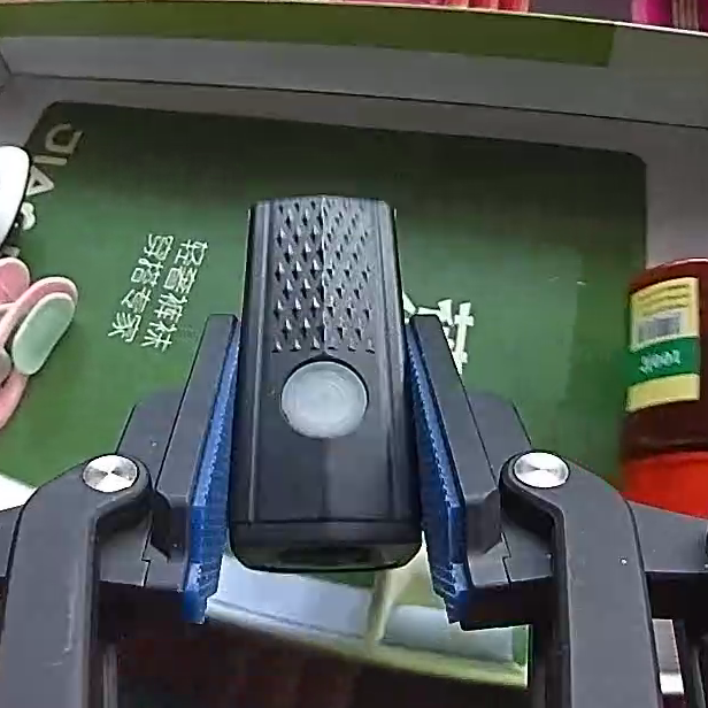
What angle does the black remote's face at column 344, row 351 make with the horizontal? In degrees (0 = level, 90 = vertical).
6 degrees.

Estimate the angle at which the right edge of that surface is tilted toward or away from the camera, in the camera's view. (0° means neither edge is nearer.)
Toward by 2 degrees.

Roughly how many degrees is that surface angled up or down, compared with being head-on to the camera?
Up by 28 degrees.

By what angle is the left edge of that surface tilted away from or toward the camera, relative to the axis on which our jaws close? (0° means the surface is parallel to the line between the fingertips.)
Away by 4 degrees.

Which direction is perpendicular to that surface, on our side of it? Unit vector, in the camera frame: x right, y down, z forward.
[-0.02, -0.47, -0.88]

